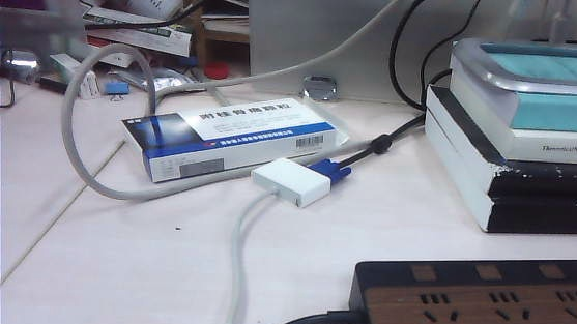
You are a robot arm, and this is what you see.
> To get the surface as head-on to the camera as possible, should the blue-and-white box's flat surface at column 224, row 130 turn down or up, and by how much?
turn it down by 66°
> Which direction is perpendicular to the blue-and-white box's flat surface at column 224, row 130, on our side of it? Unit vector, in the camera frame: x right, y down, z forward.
(0.03, -0.89, -0.46)
